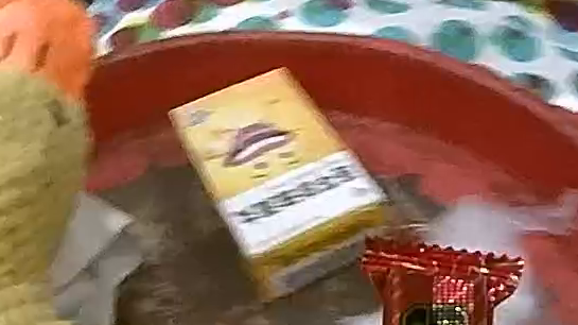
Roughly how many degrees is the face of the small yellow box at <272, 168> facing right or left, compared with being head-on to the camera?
9° left
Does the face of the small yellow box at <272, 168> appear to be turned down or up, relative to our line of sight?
Up
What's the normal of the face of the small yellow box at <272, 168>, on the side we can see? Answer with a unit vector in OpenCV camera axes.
x=-0.10, y=-0.69, z=-0.72
